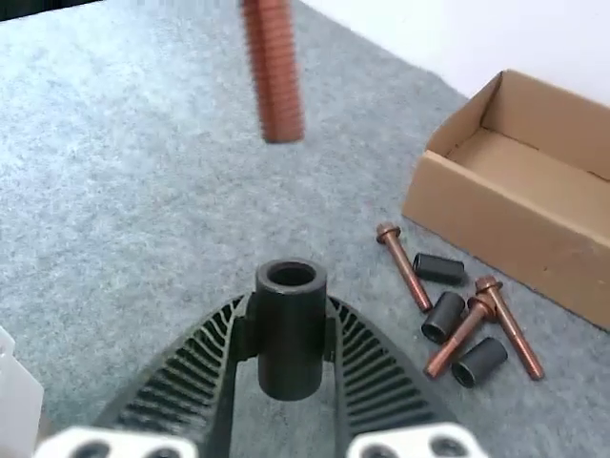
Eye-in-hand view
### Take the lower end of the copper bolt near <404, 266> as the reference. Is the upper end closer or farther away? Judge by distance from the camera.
Farther away

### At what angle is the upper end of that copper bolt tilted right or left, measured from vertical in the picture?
28 degrees left

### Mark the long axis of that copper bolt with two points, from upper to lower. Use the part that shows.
<382, 223> and <428, 311>

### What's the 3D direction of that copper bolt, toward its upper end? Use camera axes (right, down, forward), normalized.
(-0.31, -0.79, 0.54)

